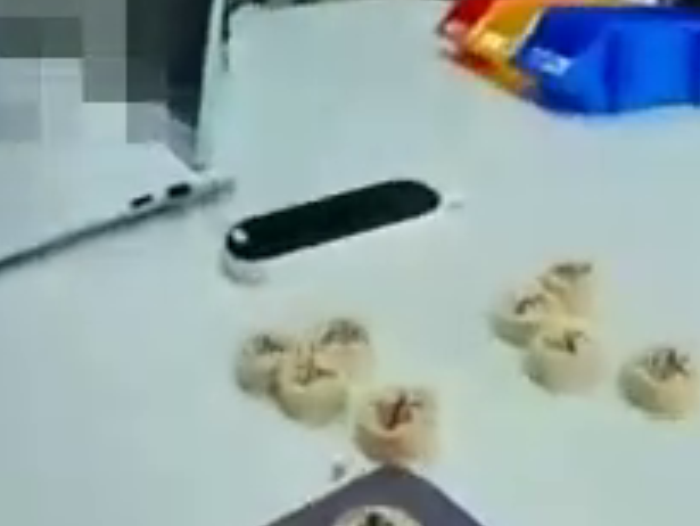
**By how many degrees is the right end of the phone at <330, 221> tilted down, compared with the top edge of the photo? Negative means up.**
-17

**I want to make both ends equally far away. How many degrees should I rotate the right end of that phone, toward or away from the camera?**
turn it 20° toward the camera

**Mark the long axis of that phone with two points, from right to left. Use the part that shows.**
<438, 188> and <223, 256>

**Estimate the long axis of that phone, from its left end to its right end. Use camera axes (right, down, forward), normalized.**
[0.89, -0.30, 0.34]

